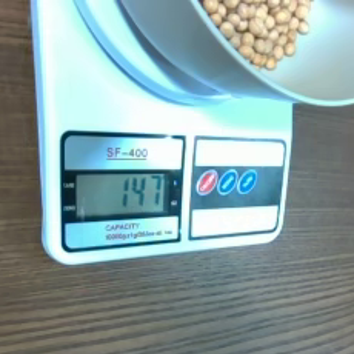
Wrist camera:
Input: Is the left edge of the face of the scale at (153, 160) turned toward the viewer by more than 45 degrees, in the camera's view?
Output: No
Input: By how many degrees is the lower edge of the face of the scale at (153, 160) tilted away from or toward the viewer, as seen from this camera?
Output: 3 degrees away
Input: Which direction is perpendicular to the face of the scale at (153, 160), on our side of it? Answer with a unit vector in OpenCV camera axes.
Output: (0.56, 0.07, -0.83)
